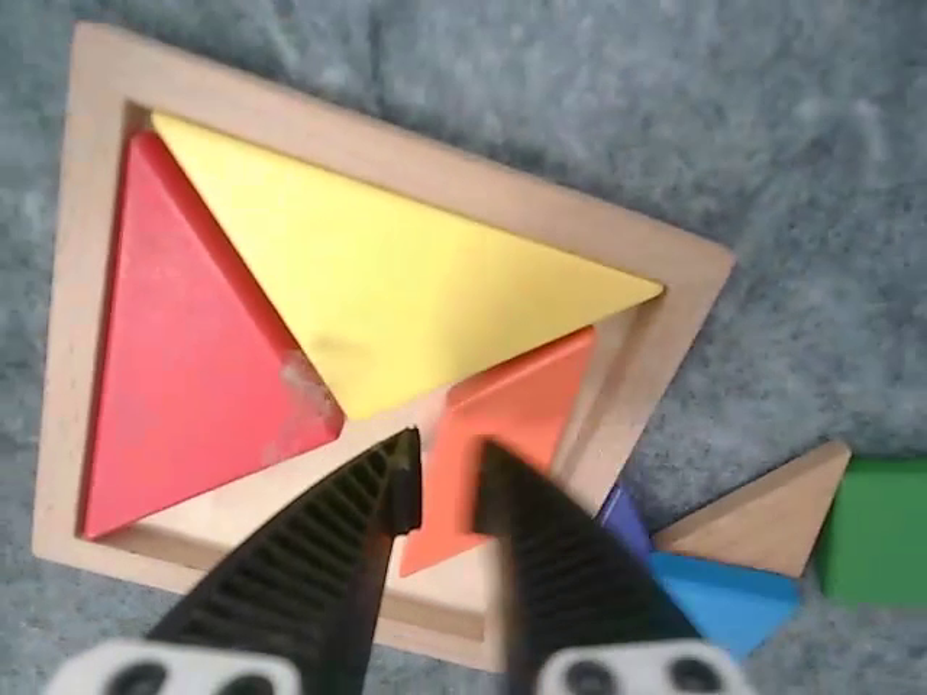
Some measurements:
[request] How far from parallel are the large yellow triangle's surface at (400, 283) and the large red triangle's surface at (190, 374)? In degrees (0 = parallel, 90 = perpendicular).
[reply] 3°
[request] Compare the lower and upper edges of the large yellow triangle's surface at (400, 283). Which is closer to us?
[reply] The upper edge
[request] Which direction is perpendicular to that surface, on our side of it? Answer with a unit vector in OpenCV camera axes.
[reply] [-0.01, 0.44, -0.90]
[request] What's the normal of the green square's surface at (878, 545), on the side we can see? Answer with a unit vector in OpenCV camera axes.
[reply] [-0.06, 0.36, -0.93]
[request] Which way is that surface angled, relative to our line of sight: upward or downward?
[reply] Downward
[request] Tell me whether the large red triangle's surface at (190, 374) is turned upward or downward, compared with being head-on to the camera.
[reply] Downward
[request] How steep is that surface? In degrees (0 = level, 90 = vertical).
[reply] 3°
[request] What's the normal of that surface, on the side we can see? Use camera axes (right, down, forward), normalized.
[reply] [-0.07, 0.43, -0.90]
